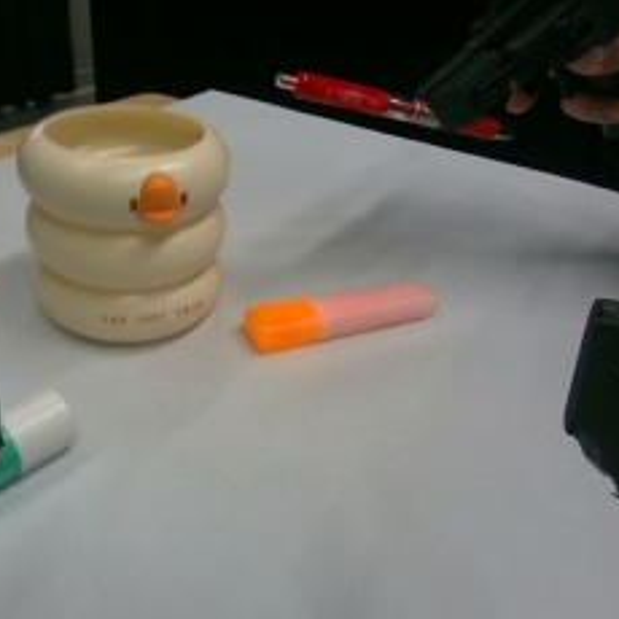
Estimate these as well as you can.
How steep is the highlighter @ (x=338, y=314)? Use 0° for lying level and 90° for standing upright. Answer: 1 degree
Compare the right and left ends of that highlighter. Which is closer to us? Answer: the left end
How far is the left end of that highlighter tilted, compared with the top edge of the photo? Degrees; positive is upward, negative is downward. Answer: -12
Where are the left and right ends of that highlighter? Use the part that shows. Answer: (x=245, y=333) and (x=436, y=293)
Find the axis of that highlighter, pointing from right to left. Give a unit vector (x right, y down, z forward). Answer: x=-0.85, y=0.18, z=-0.49
